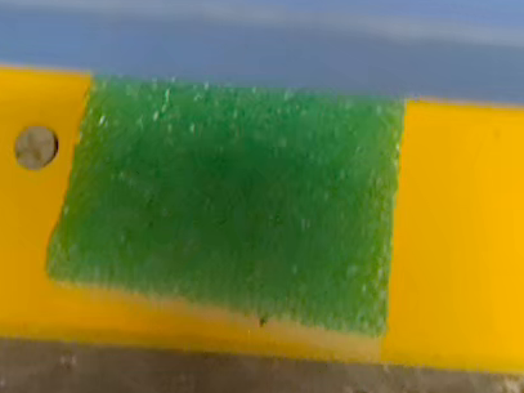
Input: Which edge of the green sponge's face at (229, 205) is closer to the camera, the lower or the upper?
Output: Lower.
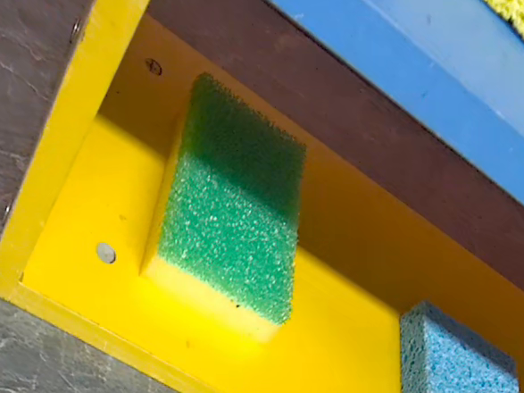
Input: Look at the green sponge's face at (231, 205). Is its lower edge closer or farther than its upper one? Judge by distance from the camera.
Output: Closer.
